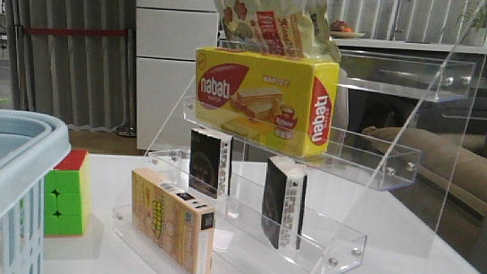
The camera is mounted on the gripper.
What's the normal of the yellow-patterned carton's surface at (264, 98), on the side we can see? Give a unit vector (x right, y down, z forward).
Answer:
(-0.76, 0.13, -0.64)
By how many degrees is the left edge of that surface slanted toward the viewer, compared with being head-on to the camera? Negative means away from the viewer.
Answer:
-47
